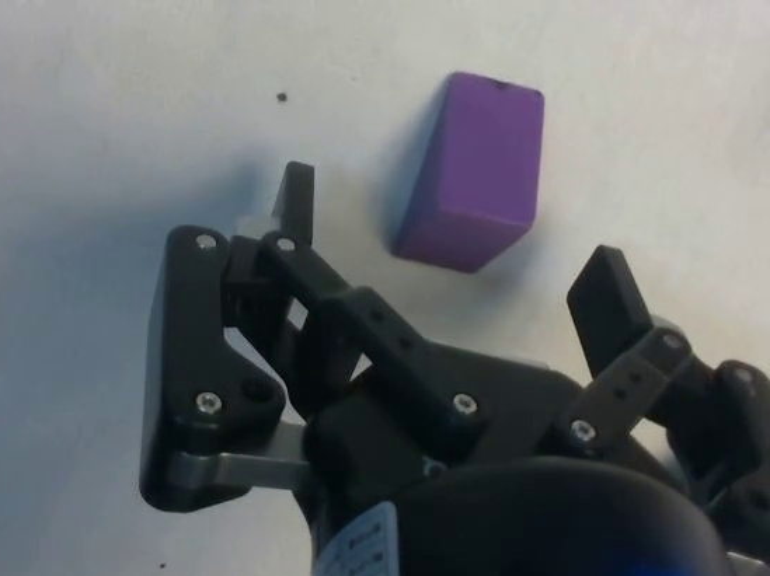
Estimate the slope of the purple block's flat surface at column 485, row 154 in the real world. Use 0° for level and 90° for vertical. 43 degrees
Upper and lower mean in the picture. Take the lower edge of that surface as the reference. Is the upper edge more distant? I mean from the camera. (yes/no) yes
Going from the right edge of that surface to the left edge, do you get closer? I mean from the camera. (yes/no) yes
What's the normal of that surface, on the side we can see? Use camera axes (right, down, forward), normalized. x=0.25, y=-0.26, z=-0.93
